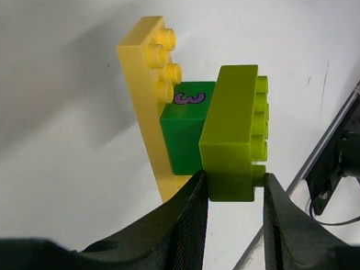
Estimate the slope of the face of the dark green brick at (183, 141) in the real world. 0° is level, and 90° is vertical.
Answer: 65 deg
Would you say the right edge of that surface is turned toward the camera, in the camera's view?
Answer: Yes
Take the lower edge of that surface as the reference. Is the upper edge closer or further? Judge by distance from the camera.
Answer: Closer
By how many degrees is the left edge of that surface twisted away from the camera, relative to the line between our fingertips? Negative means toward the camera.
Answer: 8
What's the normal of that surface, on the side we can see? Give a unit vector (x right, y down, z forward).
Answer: [-0.31, 0.56, -0.77]
